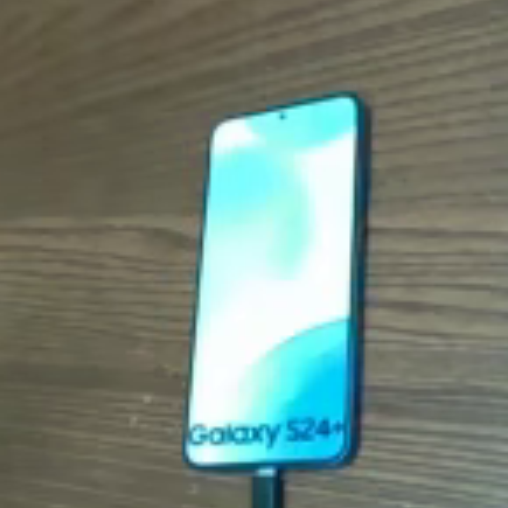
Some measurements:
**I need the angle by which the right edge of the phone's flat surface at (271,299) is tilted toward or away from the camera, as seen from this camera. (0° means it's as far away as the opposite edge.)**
31° toward the camera.

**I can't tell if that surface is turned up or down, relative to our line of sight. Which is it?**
Up.

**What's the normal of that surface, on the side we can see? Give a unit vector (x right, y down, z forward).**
x=-0.51, y=-0.33, z=-0.80

